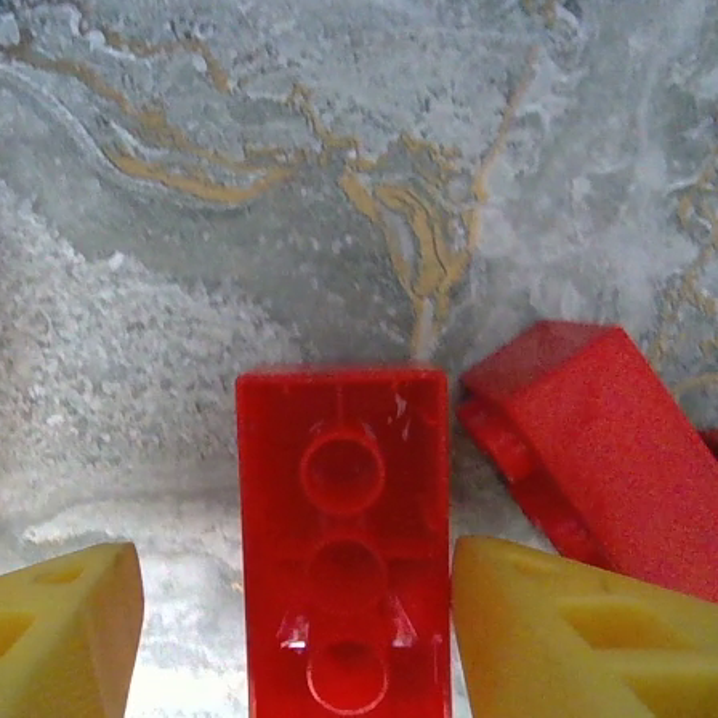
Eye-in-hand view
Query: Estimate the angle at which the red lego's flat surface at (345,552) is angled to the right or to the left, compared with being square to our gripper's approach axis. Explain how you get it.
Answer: Normal (right, down, forward): [0.03, 0.07, -1.00]
Fingers: [-0.10, -0.46, 0.88]
Result: 5 degrees left
